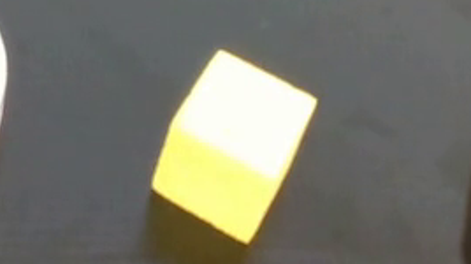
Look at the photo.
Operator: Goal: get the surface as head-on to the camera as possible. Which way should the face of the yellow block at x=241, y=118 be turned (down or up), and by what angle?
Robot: Turn it 37° down
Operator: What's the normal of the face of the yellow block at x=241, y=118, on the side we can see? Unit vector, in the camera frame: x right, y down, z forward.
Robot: x=0.19, y=-0.58, z=-0.79
